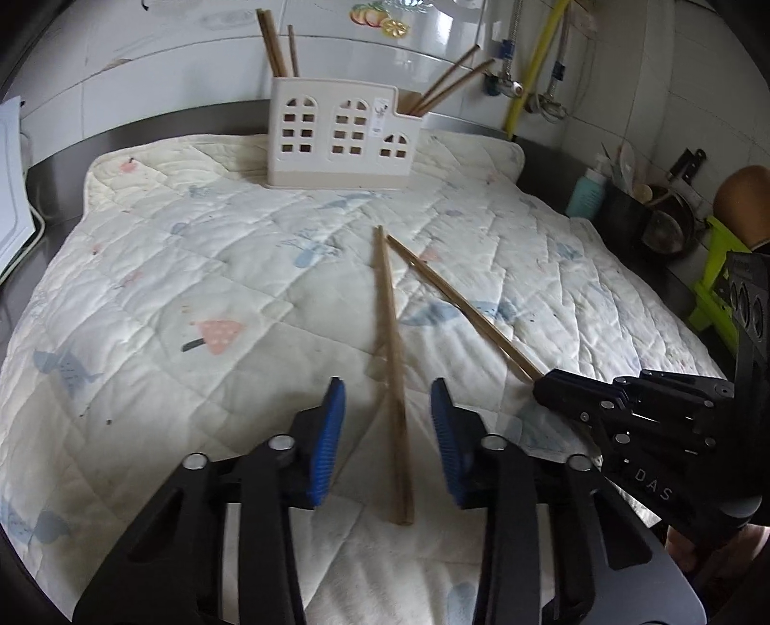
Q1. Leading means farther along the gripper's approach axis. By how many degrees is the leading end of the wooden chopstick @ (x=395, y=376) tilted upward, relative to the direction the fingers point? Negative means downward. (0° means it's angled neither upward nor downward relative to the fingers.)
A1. 28

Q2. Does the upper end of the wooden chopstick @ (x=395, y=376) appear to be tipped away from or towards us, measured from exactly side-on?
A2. Away from us.

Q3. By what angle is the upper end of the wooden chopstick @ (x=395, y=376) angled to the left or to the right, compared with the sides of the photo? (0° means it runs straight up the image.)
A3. 5 degrees to the left.

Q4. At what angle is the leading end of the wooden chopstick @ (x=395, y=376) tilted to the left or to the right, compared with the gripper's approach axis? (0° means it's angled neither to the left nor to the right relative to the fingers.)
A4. 3 degrees to the left.

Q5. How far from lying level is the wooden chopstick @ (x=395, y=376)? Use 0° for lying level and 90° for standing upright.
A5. 1 degree.

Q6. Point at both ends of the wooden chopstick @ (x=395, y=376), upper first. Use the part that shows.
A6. (x=382, y=225) and (x=407, y=524)

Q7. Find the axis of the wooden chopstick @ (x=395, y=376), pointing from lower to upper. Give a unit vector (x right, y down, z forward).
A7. [-0.05, -0.69, 0.73]

